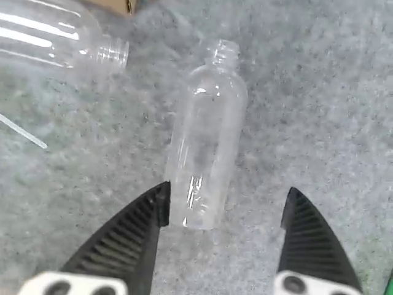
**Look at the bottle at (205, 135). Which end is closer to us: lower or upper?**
upper

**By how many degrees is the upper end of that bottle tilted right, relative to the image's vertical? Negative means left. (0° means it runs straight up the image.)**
10

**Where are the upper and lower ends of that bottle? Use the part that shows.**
(221, 39) and (189, 227)

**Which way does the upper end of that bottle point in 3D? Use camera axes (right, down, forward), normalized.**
[0.16, -0.97, -0.18]

